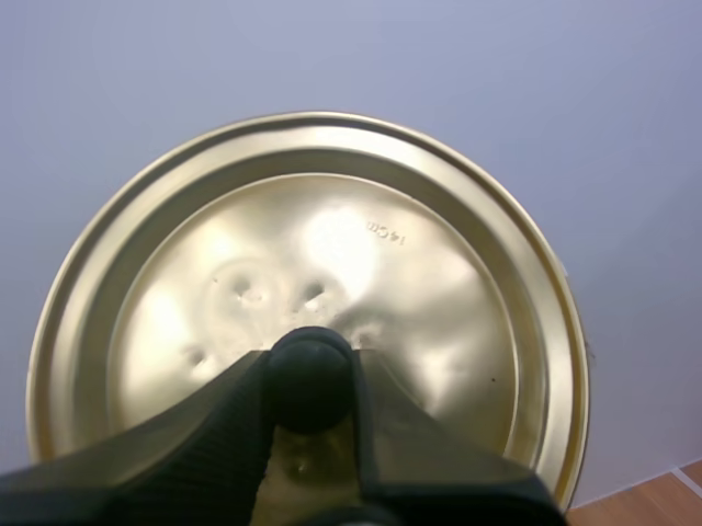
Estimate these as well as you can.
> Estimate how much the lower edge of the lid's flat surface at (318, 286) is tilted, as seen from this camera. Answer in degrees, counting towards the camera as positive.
2
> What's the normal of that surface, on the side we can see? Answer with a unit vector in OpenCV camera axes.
(0.00, -0.08, -1.00)
